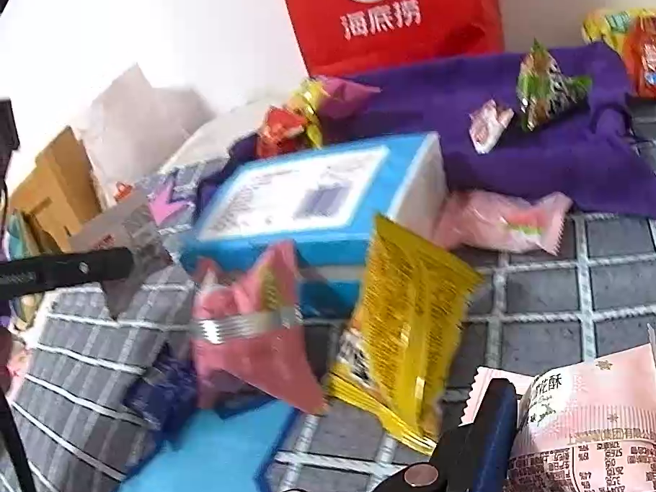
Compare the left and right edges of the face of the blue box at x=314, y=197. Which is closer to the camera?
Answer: Right
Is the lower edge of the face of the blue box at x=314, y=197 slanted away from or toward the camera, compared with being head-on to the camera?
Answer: Toward
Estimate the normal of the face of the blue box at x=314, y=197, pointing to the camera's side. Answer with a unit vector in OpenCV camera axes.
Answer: (-0.43, -0.70, -0.57)
